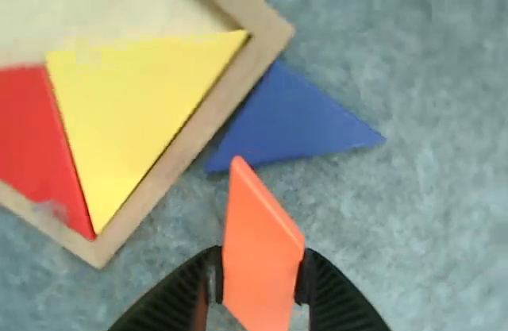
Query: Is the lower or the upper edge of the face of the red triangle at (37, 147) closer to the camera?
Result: the upper edge
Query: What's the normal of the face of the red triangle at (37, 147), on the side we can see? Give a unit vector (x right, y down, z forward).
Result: x=-0.02, y=0.26, z=-0.97
